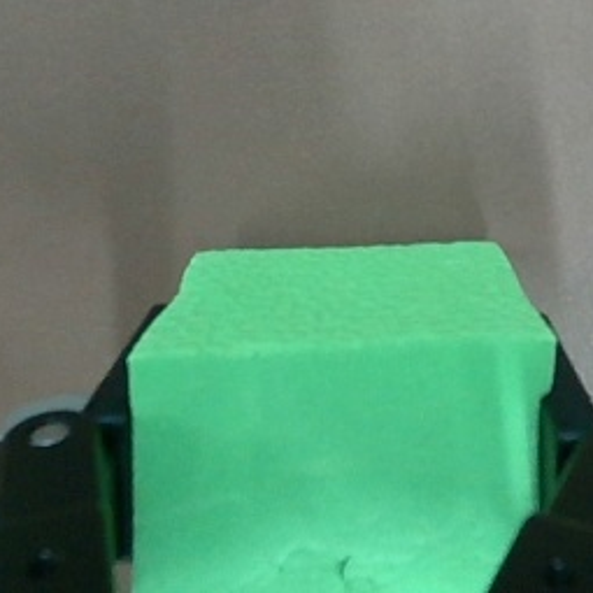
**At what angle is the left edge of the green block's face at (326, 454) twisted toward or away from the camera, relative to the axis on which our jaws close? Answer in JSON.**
{"direction": "toward", "degrees": 6}

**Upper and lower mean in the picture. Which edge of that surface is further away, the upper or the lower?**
lower

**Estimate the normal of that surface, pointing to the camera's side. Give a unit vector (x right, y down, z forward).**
x=-0.03, y=0.21, z=-0.98

